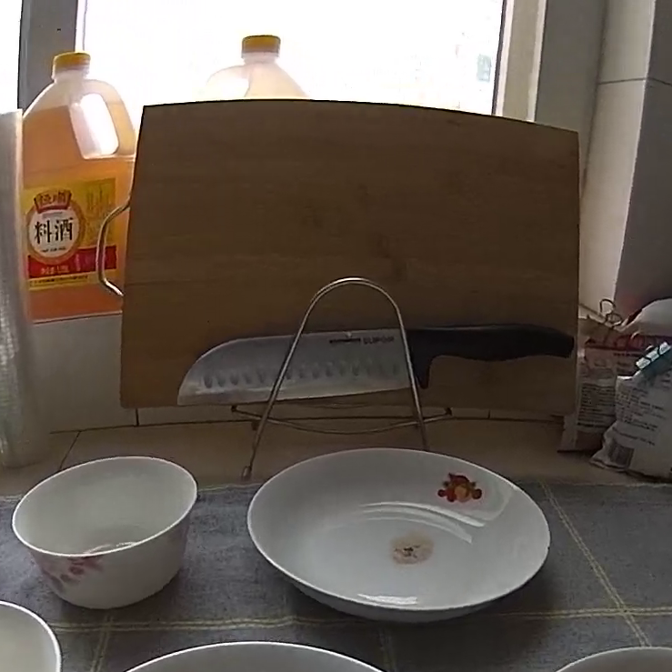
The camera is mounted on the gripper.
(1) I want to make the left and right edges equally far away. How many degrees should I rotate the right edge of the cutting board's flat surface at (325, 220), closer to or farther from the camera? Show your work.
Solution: Normal (right, down, forward): [0.07, -0.12, -0.99]
Result: turn it closer to the camera by 3°
